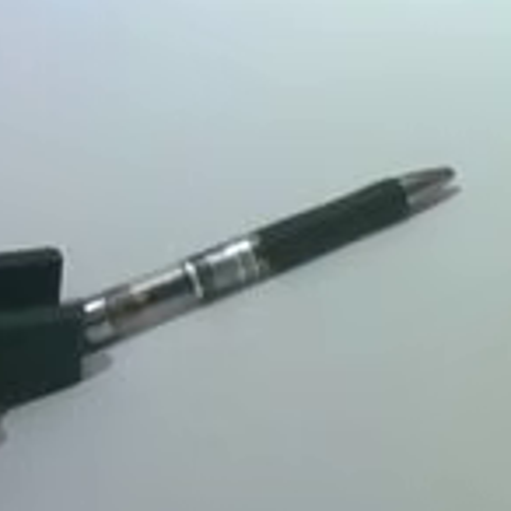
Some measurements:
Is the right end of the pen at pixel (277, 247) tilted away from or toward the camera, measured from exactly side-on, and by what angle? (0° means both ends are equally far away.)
17 degrees away from the camera
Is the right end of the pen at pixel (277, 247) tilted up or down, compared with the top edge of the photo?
Up
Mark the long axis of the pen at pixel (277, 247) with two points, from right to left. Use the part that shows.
(454, 176) and (75, 328)
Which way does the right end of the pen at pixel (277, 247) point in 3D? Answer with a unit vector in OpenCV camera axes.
(0.89, -0.36, 0.28)
